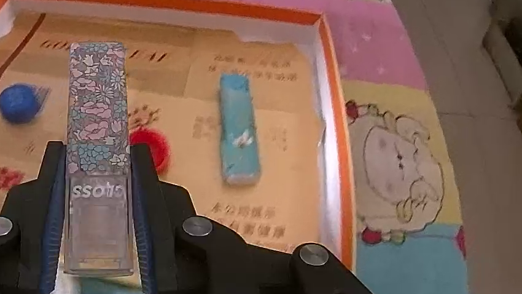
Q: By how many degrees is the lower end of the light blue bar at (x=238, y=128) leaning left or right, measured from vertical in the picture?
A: 4° right
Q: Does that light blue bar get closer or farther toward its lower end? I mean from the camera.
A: closer
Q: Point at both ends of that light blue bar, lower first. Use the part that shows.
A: (x=241, y=184) and (x=233, y=72)
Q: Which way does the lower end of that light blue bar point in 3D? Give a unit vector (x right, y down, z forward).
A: x=0.10, y=0.86, z=-0.50
